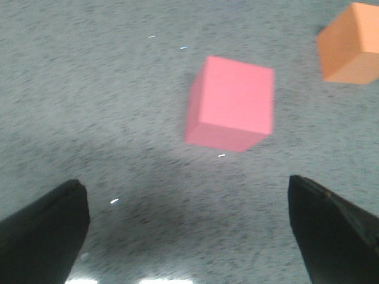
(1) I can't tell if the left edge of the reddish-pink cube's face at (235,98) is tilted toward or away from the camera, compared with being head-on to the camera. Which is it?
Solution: toward the camera
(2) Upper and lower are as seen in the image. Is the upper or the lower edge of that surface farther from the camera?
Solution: the upper edge
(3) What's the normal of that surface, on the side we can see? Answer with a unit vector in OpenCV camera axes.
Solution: [0.21, -0.27, -0.94]
